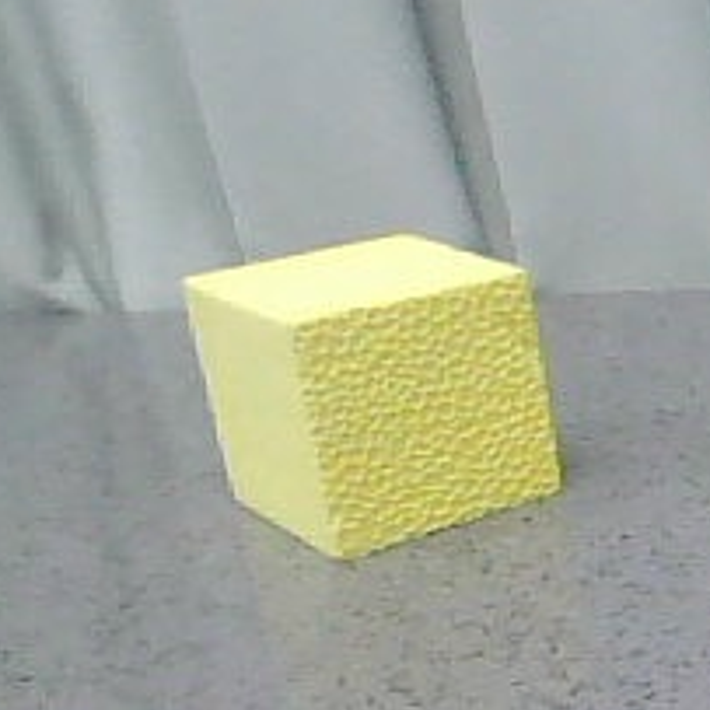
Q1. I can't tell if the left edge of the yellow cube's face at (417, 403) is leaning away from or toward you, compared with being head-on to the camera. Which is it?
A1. toward

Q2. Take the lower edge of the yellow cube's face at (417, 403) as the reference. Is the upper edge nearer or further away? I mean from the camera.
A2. nearer

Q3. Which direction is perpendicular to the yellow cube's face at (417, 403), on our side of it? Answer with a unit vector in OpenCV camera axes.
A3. x=0.40, y=0.19, z=-0.90

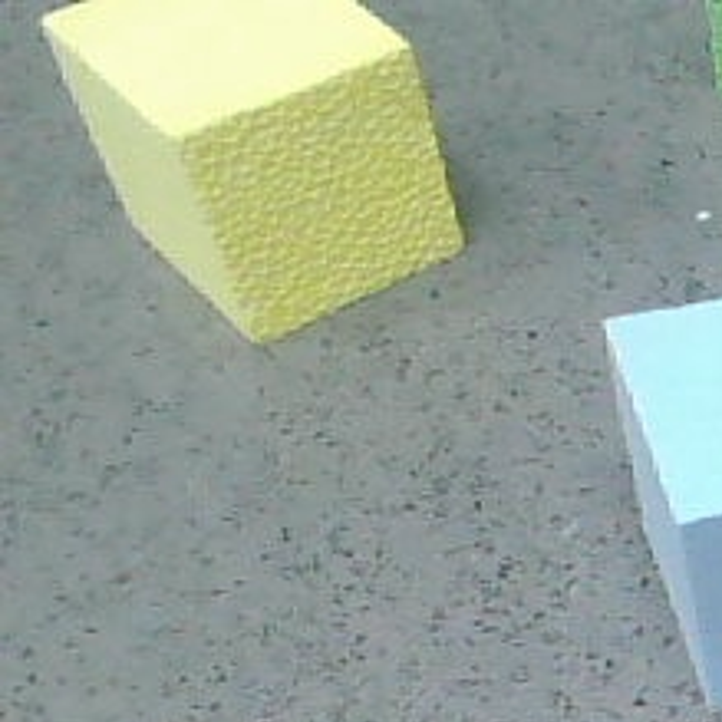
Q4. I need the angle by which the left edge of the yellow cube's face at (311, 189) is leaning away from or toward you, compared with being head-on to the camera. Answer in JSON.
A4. {"direction": "toward", "degrees": 31}

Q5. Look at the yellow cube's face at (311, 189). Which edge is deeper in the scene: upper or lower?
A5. lower

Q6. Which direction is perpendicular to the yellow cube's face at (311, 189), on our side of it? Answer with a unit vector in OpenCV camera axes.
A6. x=0.49, y=0.49, z=-0.72

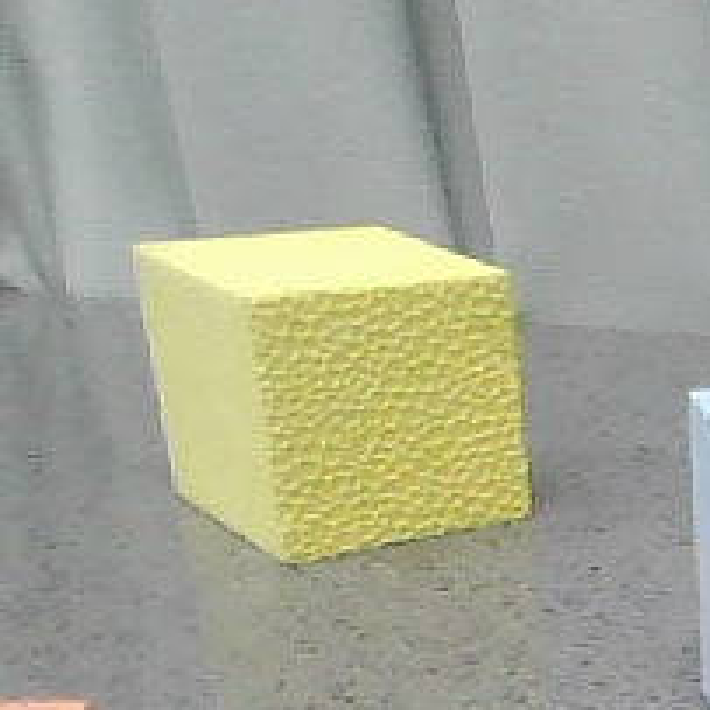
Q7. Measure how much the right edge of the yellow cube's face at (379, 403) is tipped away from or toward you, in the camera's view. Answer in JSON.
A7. {"direction": "away", "degrees": 26}

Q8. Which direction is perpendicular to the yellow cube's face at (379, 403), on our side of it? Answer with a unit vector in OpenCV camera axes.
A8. x=0.41, y=0.20, z=-0.89

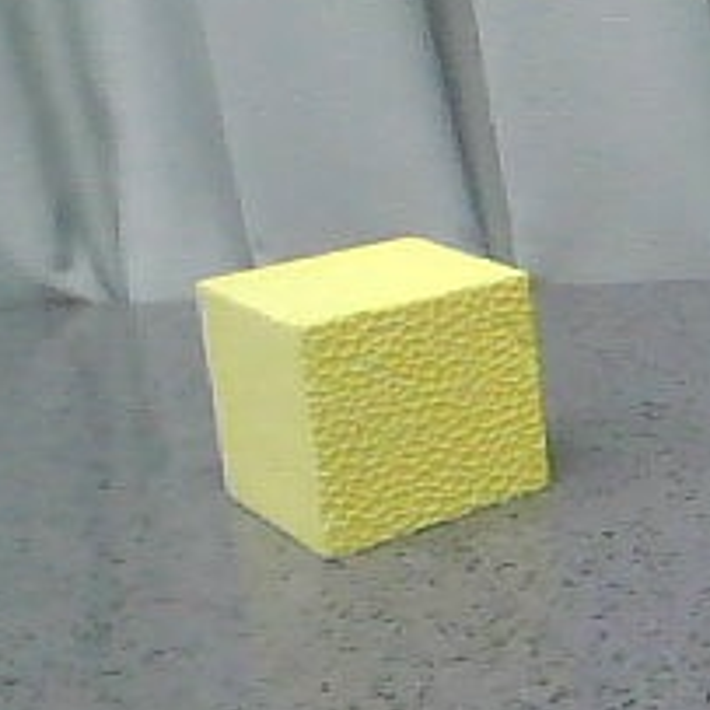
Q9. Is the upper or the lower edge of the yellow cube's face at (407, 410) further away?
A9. lower

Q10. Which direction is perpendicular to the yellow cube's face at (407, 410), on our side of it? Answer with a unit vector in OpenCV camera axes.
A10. x=0.41, y=0.22, z=-0.89

